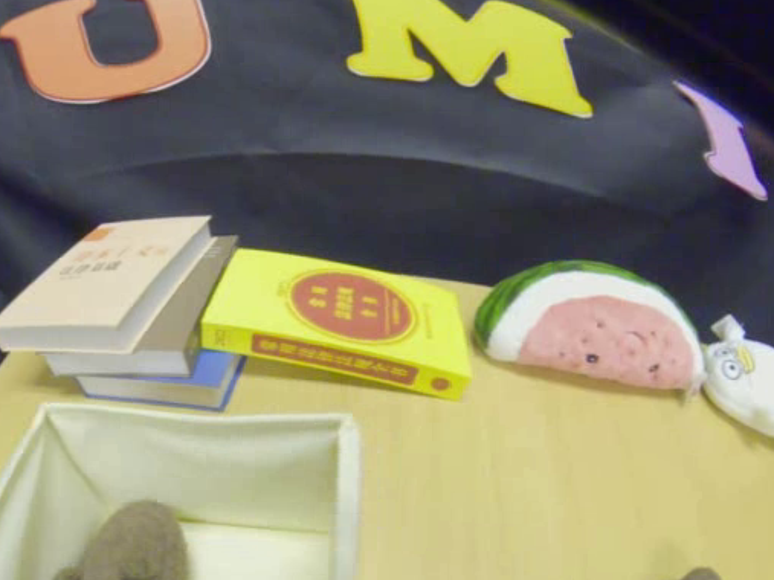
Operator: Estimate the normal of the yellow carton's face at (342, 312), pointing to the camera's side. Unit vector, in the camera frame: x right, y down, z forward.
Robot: x=0.27, y=-0.81, z=-0.52
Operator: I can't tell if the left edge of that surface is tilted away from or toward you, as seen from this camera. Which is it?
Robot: Toward.
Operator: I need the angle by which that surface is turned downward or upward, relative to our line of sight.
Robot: Up by 53 degrees.
